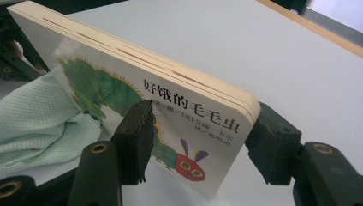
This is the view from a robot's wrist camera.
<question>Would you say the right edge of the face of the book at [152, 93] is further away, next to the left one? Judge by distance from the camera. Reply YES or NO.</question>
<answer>NO</answer>
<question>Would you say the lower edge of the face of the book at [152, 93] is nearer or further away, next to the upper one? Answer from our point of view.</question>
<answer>Further away</answer>
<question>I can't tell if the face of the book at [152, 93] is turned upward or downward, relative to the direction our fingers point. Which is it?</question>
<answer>Down</answer>
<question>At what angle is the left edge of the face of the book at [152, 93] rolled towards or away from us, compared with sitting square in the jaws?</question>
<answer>30 degrees away</answer>
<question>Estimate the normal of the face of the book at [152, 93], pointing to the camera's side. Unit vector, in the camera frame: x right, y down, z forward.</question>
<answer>(-0.50, 0.63, -0.60)</answer>
